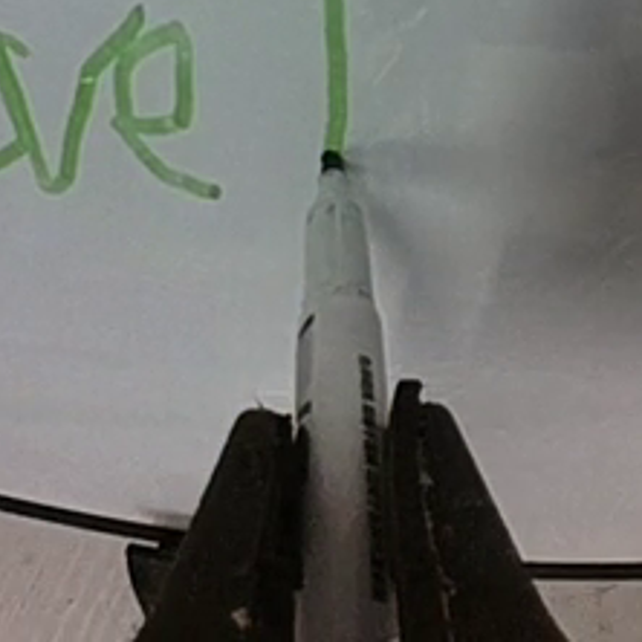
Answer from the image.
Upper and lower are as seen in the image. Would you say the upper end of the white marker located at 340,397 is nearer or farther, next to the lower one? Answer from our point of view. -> farther
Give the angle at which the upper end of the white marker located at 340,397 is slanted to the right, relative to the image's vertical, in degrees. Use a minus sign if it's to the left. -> -1
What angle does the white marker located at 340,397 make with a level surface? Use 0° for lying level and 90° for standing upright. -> 44°
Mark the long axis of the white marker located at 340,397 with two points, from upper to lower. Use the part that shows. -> 336,154 and 344,641
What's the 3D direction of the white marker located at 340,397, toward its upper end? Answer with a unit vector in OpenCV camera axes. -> x=0.01, y=-0.51, z=0.86
